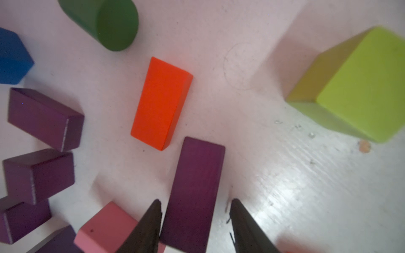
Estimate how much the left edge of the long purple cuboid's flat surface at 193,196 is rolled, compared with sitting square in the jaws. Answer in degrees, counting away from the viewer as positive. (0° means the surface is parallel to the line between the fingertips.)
7
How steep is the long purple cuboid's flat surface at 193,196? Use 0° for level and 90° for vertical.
19 deg
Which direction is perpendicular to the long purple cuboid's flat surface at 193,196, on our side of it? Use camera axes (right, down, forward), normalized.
[-0.07, -0.15, -0.99]
